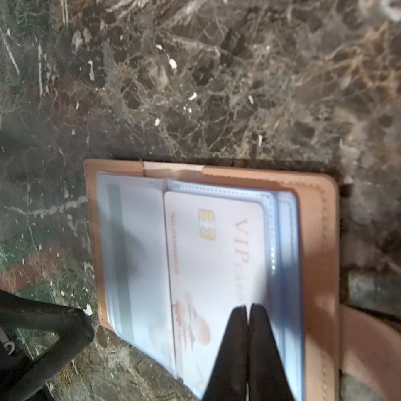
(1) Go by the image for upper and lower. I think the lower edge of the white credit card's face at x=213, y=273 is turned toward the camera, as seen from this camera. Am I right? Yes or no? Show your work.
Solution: Normal (right, down, forward): (-0.70, 0.19, -0.69)
Result: No.
